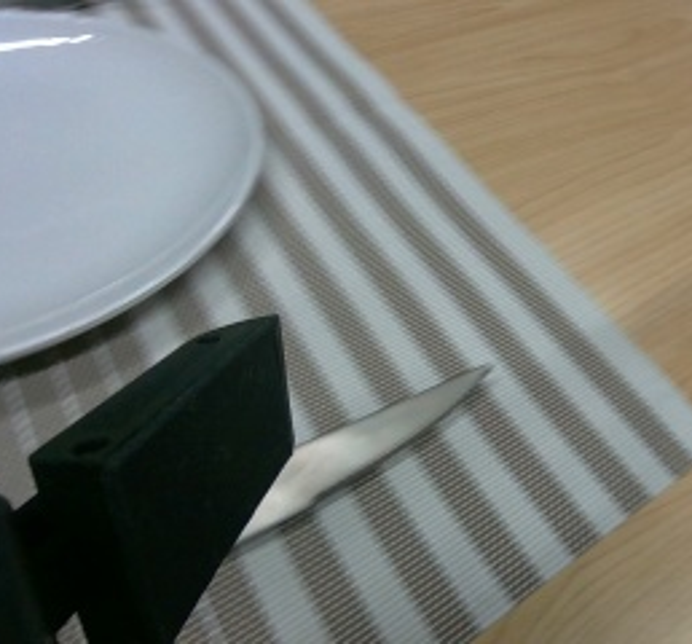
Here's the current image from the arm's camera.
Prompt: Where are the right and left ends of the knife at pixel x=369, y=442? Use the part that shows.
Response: x=490, y=369 and x=230, y=526

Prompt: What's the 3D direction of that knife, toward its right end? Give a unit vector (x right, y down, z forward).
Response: (0.87, -0.44, 0.22)

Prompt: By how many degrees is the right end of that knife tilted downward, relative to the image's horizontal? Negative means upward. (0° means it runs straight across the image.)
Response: -31

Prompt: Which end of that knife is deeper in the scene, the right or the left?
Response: the right end

